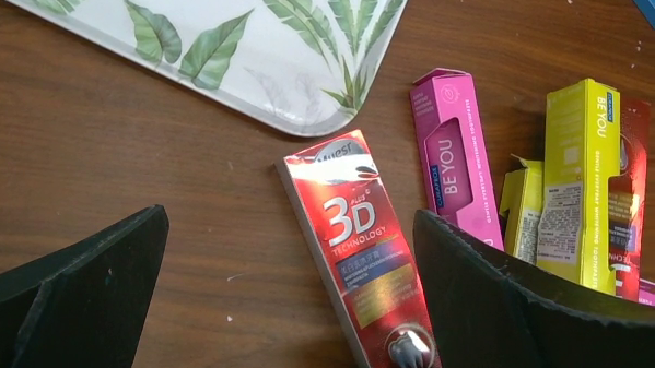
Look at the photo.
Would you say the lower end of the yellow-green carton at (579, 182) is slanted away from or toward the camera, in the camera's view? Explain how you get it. Ends: lower (569, 285); upper (589, 79)
Axis, upper to lower (right, down, forward): [-0.24, 0.95, -0.18]
Result: toward the camera
